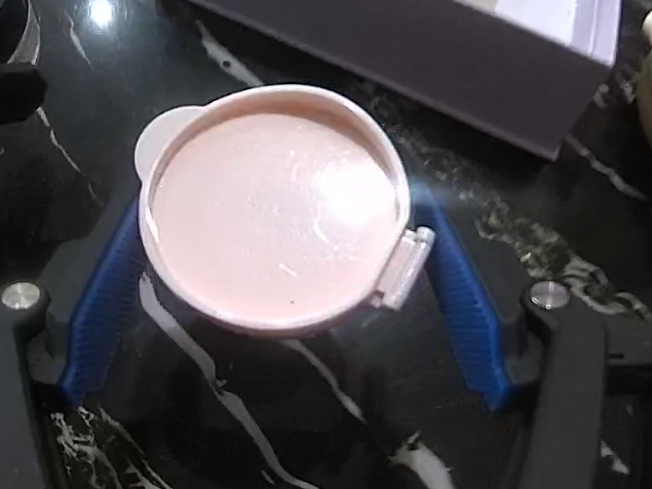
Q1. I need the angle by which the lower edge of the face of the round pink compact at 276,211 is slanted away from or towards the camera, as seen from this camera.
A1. Towards by 24°.

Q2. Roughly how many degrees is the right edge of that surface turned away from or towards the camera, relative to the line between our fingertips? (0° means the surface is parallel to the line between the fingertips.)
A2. Towards by 2°.

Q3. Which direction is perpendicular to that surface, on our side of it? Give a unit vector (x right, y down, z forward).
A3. x=0.04, y=-0.34, z=-0.94

